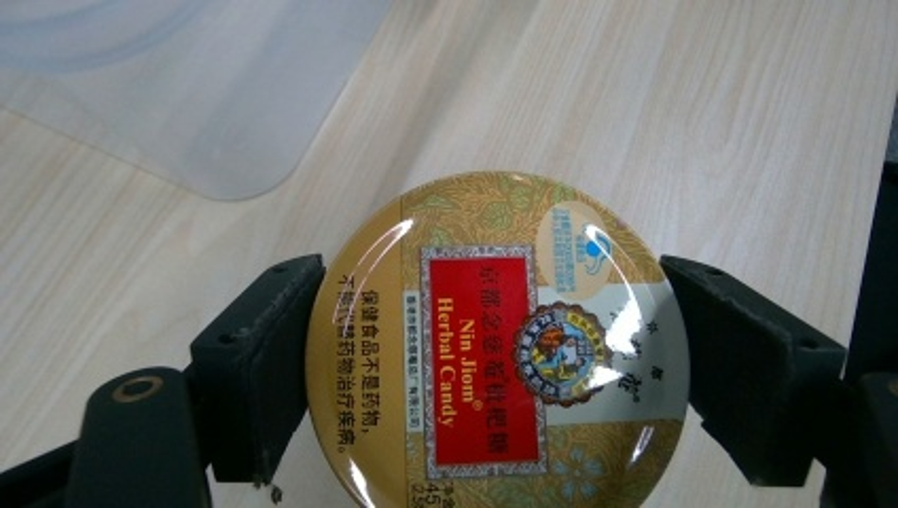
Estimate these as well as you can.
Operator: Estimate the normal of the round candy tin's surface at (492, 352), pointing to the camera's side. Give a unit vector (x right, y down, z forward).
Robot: [0.03, -0.17, -0.99]
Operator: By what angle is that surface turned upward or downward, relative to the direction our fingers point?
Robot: 27° up
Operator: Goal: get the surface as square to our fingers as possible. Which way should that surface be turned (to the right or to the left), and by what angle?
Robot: turn it 2° left
